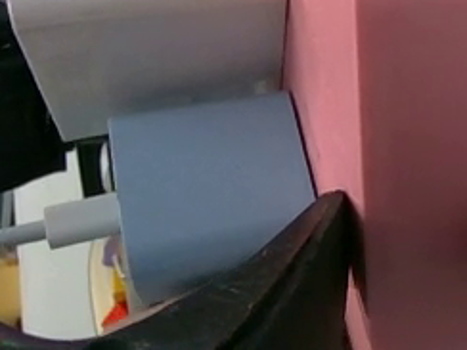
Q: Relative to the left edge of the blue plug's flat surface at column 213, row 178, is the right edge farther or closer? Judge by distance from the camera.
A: closer
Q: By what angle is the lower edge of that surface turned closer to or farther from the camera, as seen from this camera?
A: closer by 22 deg
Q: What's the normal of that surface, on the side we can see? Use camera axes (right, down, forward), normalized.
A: (-0.15, -0.38, -0.91)
